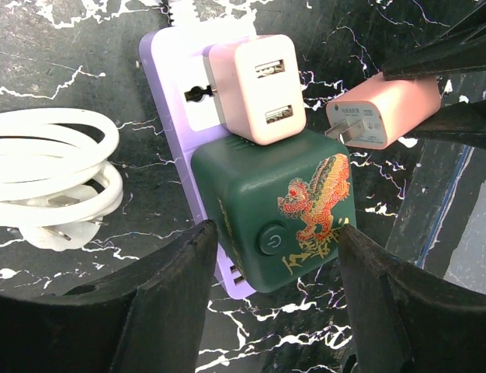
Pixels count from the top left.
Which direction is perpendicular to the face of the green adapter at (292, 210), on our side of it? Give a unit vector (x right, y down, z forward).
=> (0.32, 0.32, -0.89)
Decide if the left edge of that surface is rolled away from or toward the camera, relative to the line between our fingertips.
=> Toward.
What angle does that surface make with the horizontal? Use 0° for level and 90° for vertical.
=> 5°.
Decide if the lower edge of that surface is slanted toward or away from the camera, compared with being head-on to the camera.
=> Away.
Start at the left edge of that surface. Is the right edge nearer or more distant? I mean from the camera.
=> More distant.
